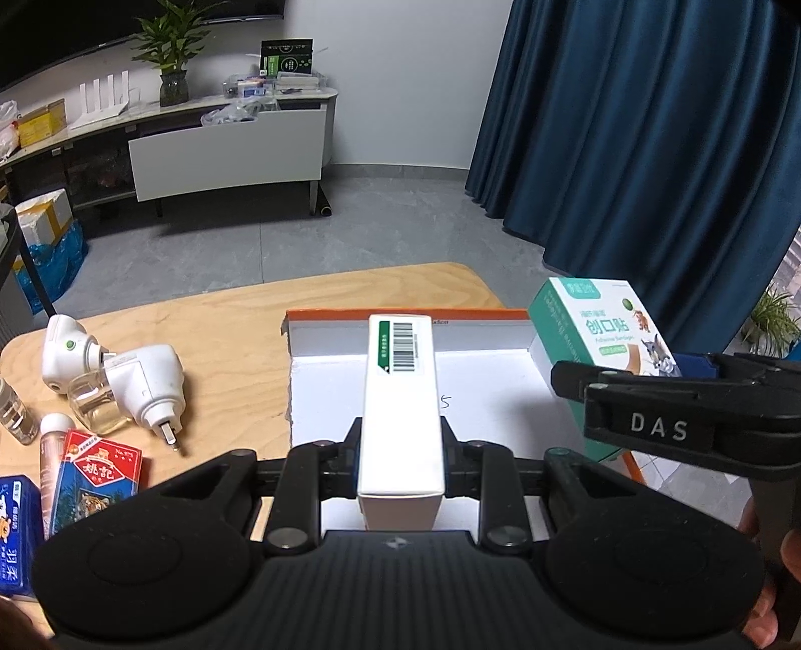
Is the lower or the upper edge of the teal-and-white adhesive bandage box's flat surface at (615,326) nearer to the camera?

The lower edge.

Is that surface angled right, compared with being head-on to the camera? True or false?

True.

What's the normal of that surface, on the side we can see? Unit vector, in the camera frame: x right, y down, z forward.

(0.15, -0.62, -0.77)

